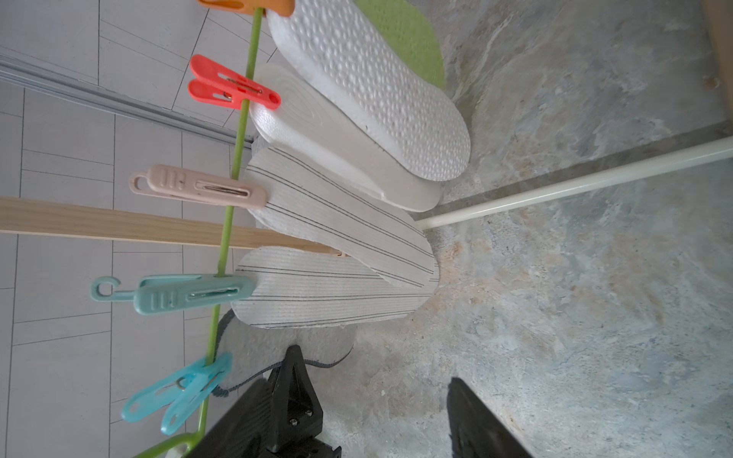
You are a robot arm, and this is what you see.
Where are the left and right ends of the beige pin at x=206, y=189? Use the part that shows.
x=129, y=176 and x=267, y=198

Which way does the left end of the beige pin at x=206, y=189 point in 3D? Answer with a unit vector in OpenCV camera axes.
(-0.82, -0.10, -0.57)

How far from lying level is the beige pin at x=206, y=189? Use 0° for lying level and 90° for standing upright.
77 degrees

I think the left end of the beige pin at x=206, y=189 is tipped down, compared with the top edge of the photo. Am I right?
nope

